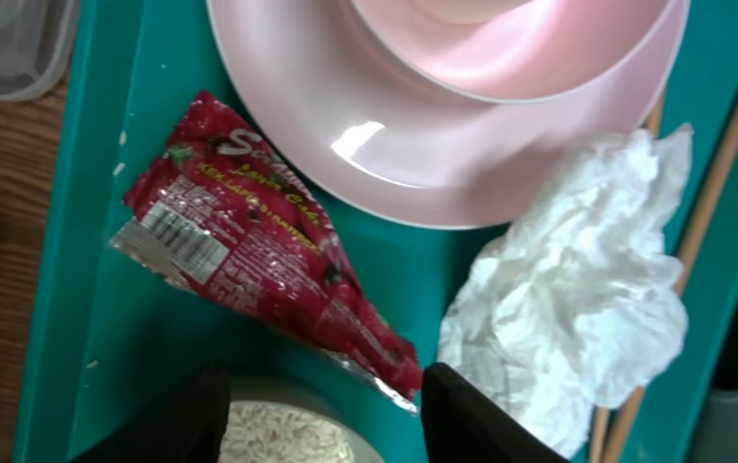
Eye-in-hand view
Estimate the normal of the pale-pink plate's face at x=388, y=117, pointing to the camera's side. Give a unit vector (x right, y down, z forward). (0.27, 0.15, -0.95)
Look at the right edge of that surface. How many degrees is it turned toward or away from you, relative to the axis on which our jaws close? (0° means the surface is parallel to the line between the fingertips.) 10° away from me
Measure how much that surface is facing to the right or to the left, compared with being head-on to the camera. 18° to the right
